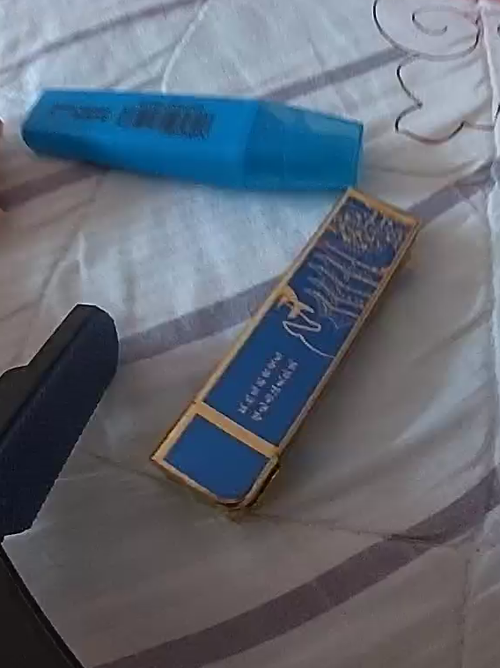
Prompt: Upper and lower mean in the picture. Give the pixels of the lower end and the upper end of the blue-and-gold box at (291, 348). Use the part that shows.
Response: (195, 493) and (385, 199)

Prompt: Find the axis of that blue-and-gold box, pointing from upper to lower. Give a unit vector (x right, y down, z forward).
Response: x=-0.54, y=0.79, z=-0.30

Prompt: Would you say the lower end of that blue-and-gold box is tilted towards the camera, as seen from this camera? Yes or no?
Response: yes

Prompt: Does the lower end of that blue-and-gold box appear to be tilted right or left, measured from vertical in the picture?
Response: left

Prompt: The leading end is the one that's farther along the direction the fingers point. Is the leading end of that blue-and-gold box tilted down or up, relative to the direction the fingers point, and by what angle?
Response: 31 deg up

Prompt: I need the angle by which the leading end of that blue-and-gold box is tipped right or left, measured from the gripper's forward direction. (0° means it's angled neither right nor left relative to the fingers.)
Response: 32 deg right

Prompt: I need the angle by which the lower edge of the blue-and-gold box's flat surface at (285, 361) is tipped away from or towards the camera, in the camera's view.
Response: 20 deg towards

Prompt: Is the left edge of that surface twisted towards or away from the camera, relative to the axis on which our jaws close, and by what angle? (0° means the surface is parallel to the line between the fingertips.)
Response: 4 deg towards

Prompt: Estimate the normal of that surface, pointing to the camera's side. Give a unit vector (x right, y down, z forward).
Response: x=-0.06, y=-0.39, z=-0.92

